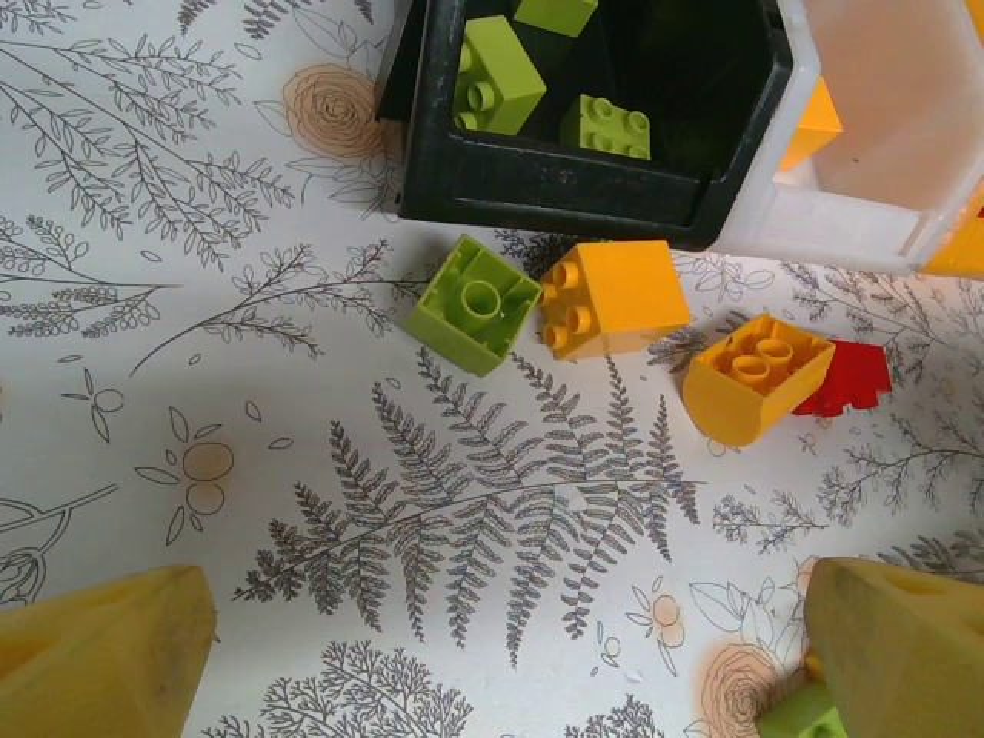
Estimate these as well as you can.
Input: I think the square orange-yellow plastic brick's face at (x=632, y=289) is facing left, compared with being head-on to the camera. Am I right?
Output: no
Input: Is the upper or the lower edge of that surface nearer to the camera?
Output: the lower edge
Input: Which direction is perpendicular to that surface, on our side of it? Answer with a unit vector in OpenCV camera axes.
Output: x=0.36, y=-0.27, z=-0.89
